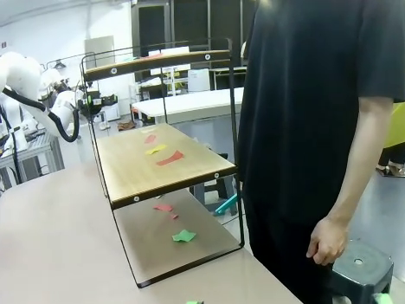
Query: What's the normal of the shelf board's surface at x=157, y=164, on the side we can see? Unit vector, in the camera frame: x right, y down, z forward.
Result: [-0.10, -0.94, -0.32]
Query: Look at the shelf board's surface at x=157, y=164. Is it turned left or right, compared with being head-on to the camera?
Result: Left
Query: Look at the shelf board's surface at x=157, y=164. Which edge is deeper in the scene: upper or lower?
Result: Upper
